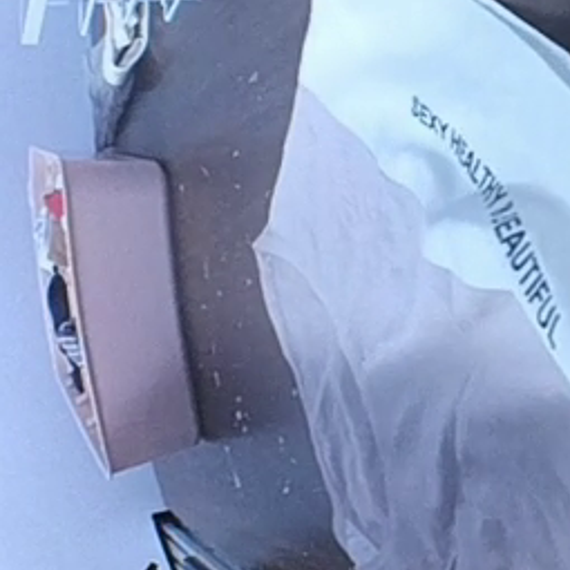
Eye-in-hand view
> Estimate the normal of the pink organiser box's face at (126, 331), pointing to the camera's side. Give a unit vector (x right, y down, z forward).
x=0.50, y=0.14, z=-0.86
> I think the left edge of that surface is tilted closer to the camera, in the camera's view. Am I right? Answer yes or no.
yes
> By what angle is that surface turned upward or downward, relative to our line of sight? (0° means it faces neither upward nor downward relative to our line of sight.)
down by 12°
